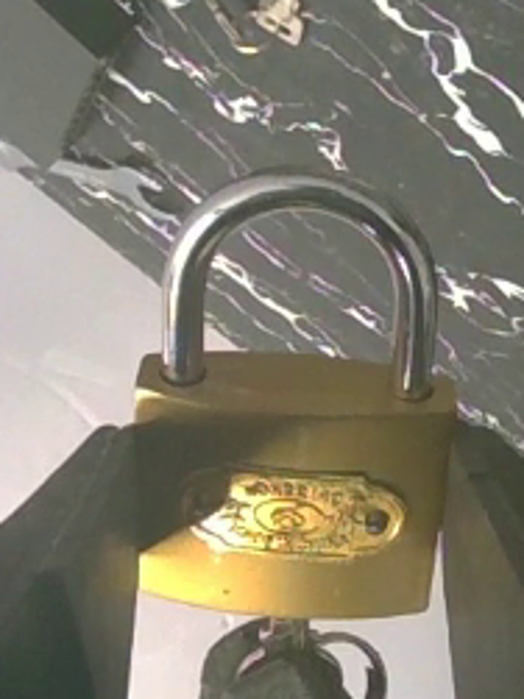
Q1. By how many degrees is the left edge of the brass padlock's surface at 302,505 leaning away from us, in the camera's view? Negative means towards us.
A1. 2

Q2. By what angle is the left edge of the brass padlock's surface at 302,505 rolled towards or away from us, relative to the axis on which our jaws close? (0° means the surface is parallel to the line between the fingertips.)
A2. Away from us by 2 degrees

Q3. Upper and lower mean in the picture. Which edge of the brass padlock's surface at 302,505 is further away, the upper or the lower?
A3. The lower edge

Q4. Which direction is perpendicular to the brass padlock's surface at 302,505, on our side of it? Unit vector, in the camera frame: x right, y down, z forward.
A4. (-0.06, 0.45, -0.89)

